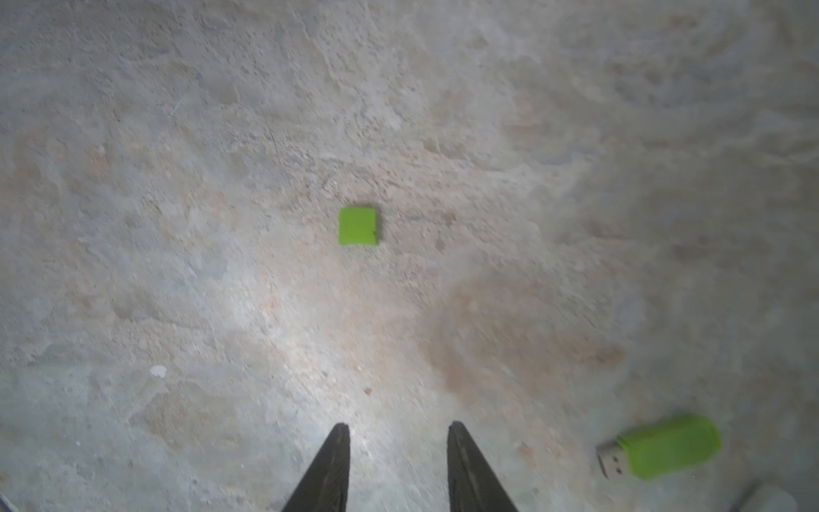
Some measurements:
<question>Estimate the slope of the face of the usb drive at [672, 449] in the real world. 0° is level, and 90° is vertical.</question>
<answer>3 deg</answer>
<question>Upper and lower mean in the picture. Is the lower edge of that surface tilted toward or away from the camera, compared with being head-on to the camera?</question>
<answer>away from the camera</answer>
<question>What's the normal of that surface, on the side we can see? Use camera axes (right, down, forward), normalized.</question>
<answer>(-0.02, 0.07, -1.00)</answer>
